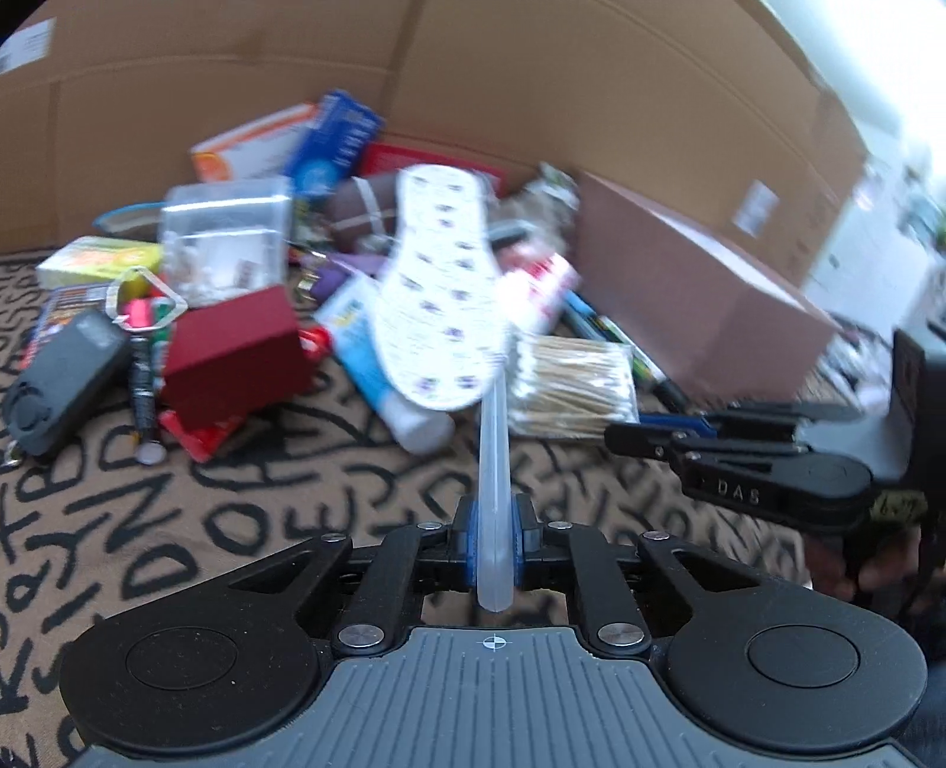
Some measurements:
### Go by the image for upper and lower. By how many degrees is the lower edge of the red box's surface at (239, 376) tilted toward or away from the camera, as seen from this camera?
away from the camera by 26 deg

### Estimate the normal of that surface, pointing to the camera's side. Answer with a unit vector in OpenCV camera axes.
x=0.53, y=0.46, z=-0.72

